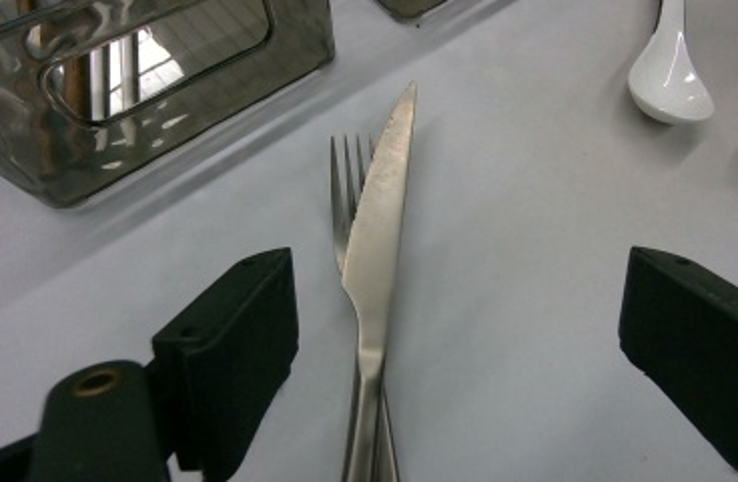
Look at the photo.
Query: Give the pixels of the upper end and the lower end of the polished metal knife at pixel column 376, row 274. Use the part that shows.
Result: column 397, row 81 and column 354, row 481
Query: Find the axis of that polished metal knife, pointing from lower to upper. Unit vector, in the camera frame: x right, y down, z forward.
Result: (0.11, -0.96, 0.27)
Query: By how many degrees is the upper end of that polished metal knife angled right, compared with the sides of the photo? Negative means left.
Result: 6
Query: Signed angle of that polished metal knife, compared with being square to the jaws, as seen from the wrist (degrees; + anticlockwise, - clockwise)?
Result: -5
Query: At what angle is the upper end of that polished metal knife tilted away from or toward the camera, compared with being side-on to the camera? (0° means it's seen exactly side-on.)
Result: away from the camera by 14 deg
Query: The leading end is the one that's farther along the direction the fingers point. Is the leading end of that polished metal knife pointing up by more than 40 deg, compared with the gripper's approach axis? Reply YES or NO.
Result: YES
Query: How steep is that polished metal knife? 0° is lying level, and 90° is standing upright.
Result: 7 deg
